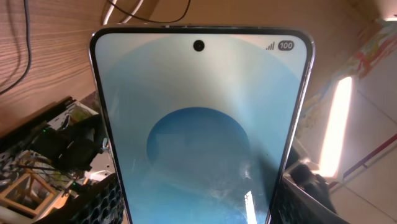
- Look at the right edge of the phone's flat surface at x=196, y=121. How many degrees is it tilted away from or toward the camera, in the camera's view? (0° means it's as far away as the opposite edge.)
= 2° toward the camera
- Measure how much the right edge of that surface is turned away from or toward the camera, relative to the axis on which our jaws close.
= 1° toward the camera
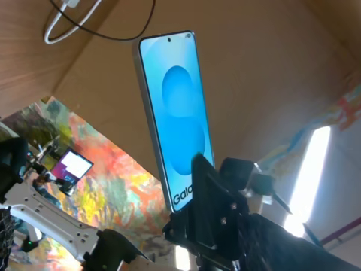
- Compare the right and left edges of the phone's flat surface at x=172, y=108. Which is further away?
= the right edge
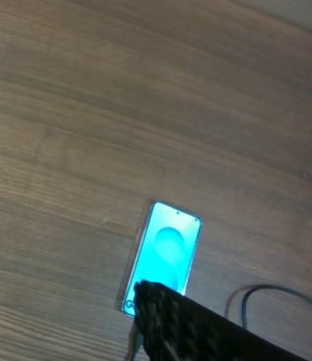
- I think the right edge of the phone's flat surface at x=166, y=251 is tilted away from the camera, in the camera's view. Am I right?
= yep
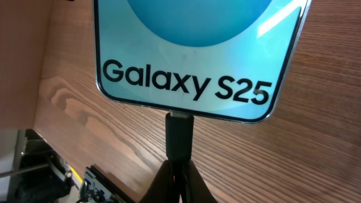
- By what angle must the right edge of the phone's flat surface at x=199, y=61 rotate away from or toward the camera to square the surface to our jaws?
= turn it 10° away from the camera
